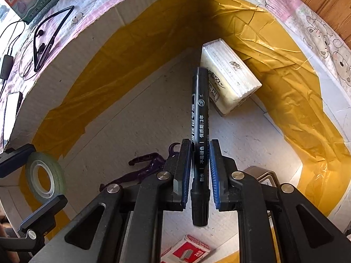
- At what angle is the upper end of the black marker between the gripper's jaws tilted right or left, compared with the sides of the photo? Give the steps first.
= Ends: upper (x=199, y=66); lower (x=201, y=227)
Result: left by 1 degree
